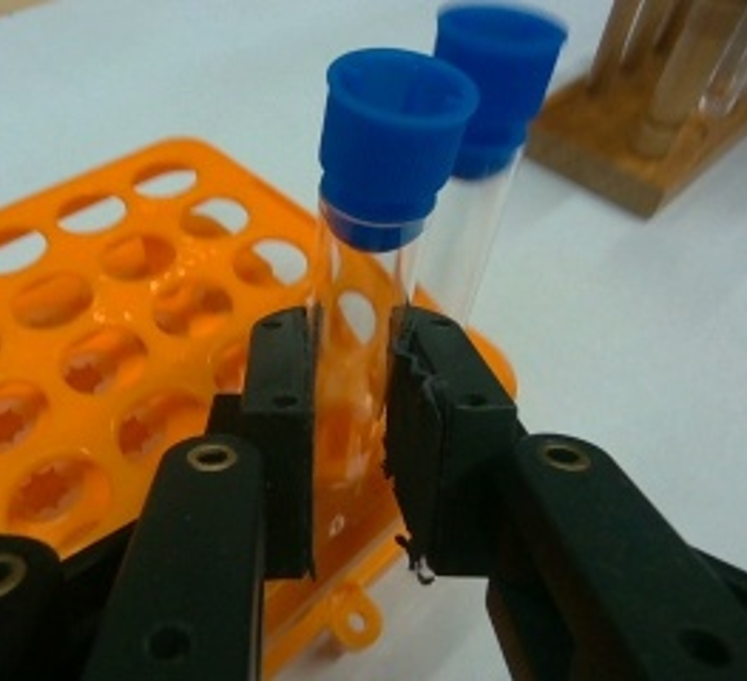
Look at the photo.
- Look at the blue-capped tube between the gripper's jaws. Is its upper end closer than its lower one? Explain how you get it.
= Ends: upper (x=401, y=50); lower (x=336, y=489)
Axis, lower to upper (right, down, forward): [0.12, -0.68, -0.73]
Result: Yes.
